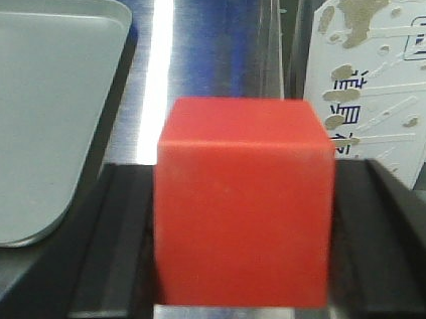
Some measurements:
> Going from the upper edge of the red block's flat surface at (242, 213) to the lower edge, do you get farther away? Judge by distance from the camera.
Yes
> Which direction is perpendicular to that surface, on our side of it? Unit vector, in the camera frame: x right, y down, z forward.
x=0.01, y=0.47, z=-0.88
